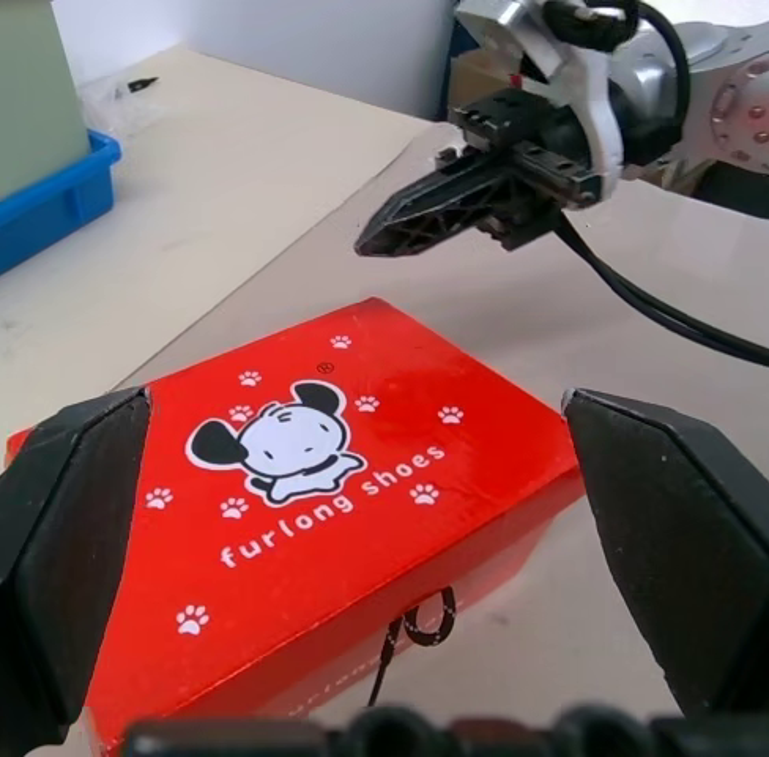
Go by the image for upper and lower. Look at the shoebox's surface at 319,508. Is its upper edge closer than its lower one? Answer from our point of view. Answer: no
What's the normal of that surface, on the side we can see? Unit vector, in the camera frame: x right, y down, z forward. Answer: x=0.08, y=-0.71, z=-0.70
